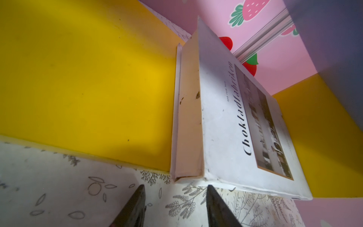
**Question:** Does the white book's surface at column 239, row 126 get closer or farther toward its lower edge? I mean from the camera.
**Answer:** Closer

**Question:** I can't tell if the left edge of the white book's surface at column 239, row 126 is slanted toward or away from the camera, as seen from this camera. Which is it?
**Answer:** Toward

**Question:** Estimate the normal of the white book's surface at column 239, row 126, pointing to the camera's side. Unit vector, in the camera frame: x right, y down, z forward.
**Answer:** [0.62, -0.38, -0.69]

